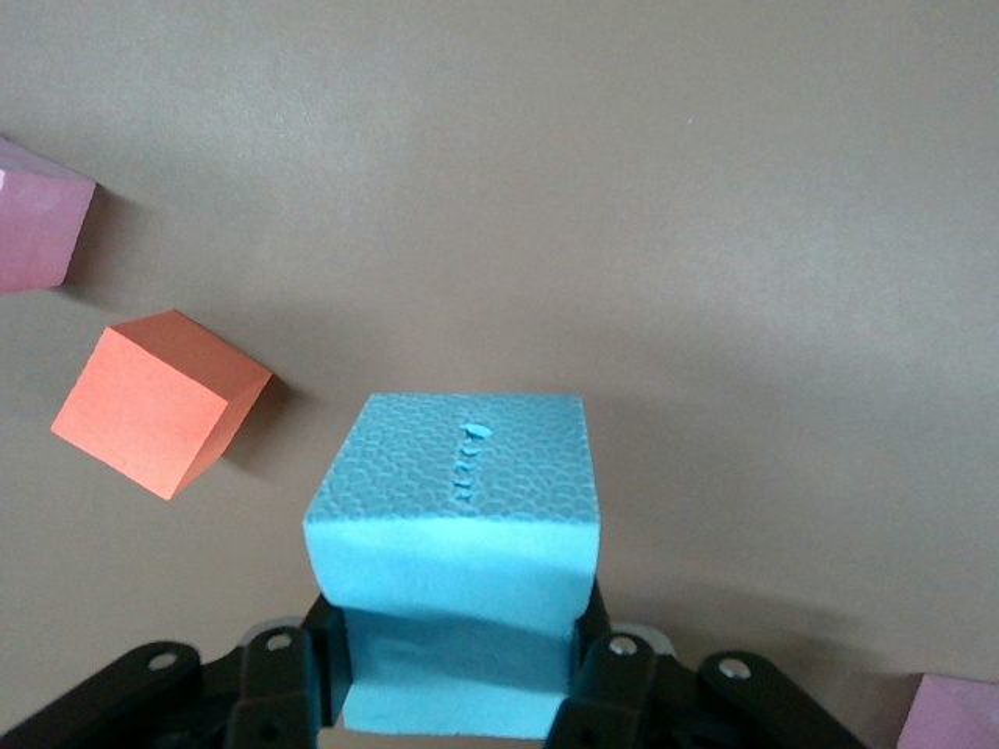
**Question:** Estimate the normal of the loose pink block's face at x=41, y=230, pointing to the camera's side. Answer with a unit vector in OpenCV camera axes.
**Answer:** [0.89, 0.43, 0.12]

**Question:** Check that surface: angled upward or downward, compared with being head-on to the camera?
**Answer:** down

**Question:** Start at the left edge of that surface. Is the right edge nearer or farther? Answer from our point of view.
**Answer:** farther

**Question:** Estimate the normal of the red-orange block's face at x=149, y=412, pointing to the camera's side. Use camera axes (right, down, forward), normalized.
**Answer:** [0.02, 0.21, -0.98]

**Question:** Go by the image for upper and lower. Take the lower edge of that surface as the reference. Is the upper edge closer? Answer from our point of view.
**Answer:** yes

